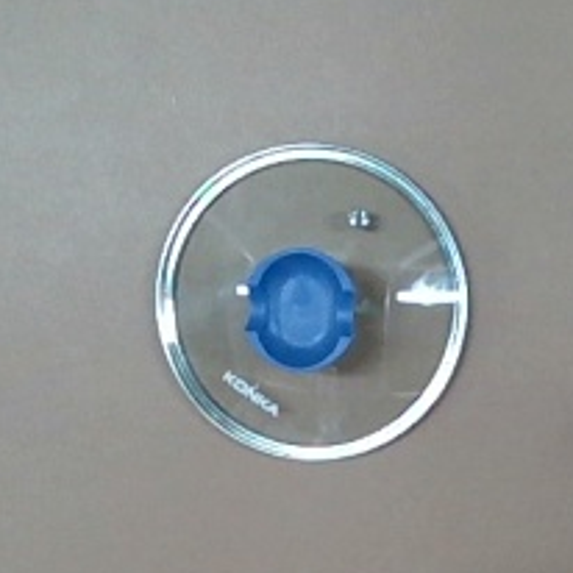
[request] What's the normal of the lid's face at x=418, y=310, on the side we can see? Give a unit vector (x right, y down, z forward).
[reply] (-0.14, 0.01, -0.99)
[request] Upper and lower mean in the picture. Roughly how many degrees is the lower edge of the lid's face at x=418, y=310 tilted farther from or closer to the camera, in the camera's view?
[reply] 2 degrees farther.
